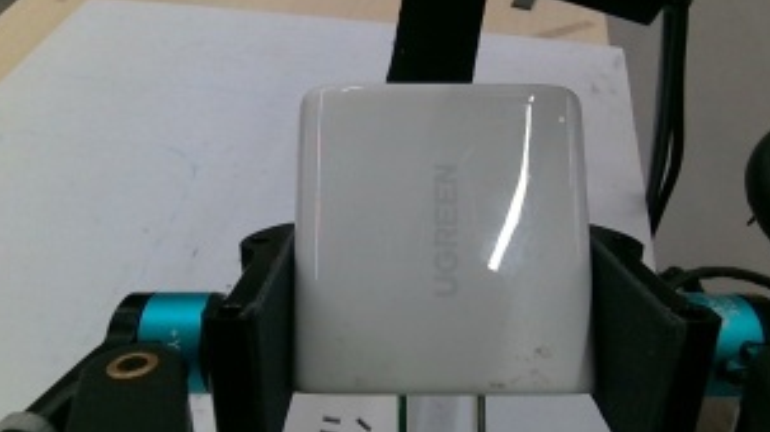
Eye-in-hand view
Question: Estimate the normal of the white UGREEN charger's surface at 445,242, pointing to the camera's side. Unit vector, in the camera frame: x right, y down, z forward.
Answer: (-0.04, -0.19, -0.98)

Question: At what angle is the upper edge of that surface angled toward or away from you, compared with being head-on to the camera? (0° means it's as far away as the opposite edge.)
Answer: Away by 8°.

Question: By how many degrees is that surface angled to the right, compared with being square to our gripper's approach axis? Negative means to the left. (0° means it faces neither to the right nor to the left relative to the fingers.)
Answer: -2

